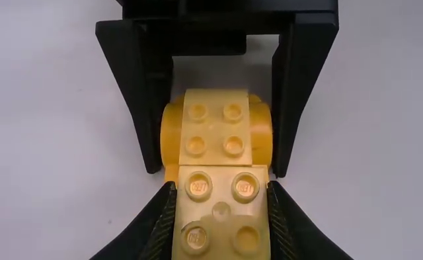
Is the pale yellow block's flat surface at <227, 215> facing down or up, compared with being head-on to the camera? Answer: Up.
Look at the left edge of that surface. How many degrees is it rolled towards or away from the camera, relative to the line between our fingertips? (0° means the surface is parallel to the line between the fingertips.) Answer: 0 degrees.
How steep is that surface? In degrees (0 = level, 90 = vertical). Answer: 2 degrees.
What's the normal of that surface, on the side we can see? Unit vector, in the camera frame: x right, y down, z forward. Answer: (-0.03, -0.45, -0.89)
